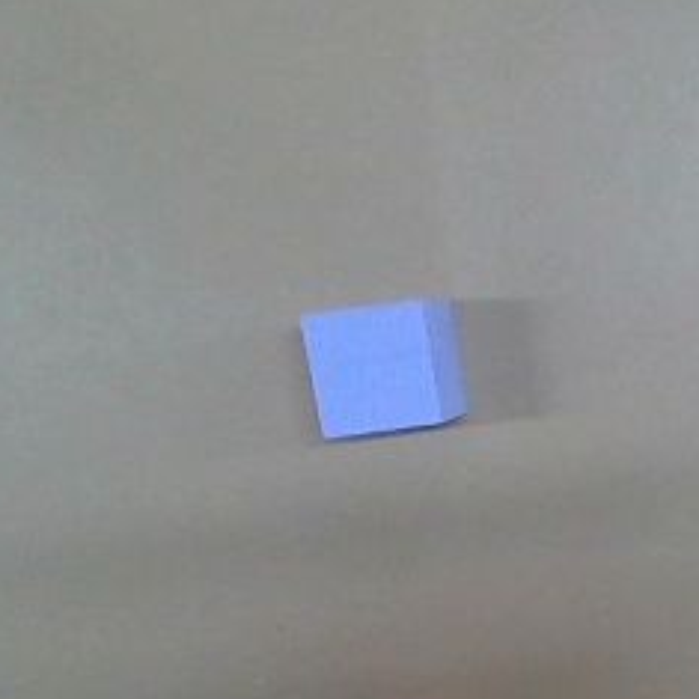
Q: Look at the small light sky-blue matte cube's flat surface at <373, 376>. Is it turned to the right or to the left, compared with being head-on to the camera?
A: To the left
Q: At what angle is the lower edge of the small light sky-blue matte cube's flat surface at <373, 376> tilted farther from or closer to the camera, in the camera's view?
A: Farther from the camera by 5 deg
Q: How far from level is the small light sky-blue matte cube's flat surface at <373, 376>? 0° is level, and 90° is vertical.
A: 0 deg
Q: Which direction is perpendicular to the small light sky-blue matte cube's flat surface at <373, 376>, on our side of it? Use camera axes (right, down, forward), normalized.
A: (-0.30, 0.06, -0.95)
